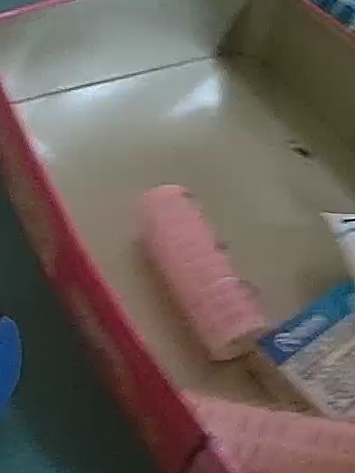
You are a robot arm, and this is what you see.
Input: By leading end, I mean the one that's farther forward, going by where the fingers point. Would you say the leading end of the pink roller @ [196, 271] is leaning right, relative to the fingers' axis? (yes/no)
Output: no
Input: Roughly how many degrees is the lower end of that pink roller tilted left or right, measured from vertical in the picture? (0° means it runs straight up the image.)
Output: right by 29 degrees
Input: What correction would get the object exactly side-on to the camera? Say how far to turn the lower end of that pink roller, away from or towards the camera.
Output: turn it away from the camera by 26 degrees
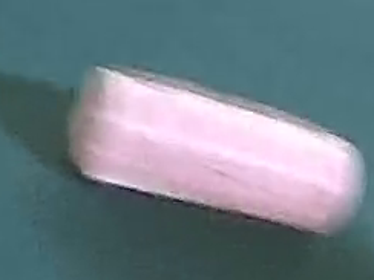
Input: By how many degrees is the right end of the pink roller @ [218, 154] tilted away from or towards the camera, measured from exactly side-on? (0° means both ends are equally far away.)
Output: away by 28 degrees
